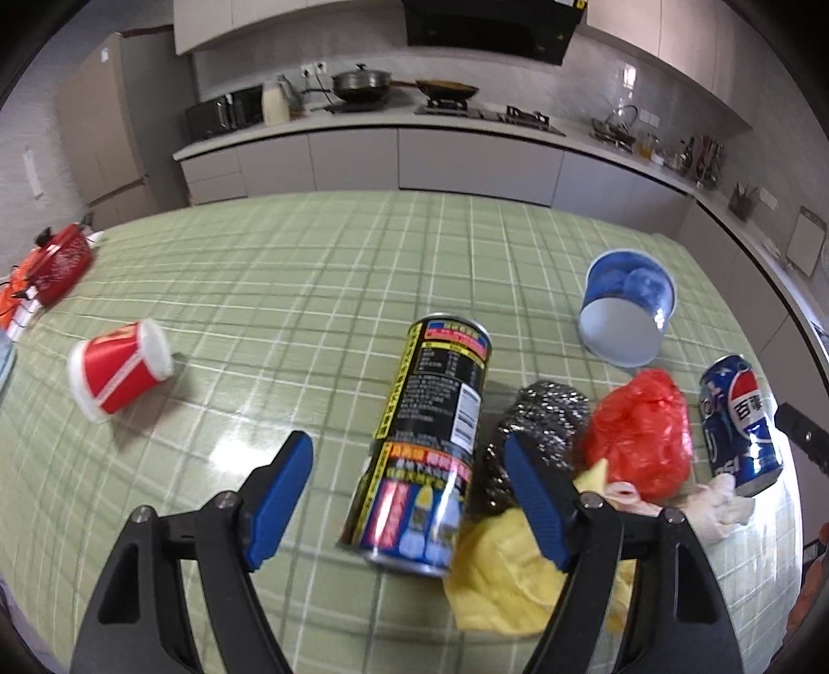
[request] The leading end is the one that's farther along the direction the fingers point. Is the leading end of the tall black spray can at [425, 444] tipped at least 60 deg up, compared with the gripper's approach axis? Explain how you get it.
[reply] Ends: upper [453, 315]; lower [393, 570]
Axis, lower to upper (right, down, forward): [0.22, -0.72, 0.66]
Fingers: [-0.04, -0.22, 0.98]
Result: no
